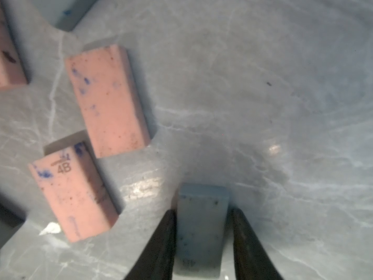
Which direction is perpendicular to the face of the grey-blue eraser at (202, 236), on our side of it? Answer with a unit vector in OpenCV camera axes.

[-0.09, 0.23, -0.97]

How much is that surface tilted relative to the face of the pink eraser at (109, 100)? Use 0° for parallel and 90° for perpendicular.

5°

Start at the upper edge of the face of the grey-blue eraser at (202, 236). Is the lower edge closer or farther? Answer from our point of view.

farther

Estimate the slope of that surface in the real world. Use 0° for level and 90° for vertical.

4°

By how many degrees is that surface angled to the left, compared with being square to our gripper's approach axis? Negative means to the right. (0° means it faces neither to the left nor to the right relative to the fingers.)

-1

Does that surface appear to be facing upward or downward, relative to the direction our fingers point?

up

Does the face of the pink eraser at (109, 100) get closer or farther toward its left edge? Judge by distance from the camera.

farther

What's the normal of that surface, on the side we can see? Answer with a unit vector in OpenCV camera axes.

[-0.11, 0.31, -0.95]

